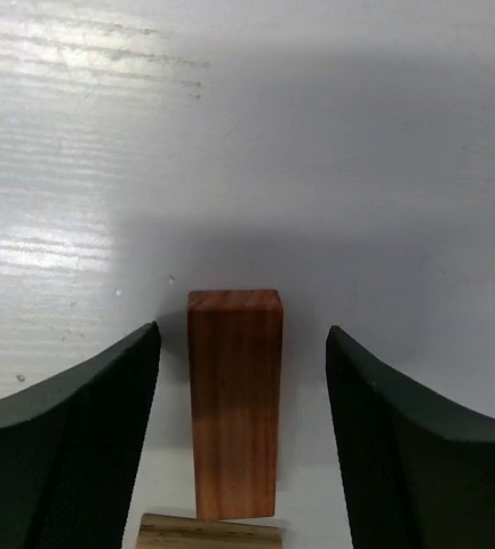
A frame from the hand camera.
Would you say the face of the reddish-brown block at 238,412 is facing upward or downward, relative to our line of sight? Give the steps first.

Normal (right, down, forward): (0.05, 0.35, -0.93)
Result: down

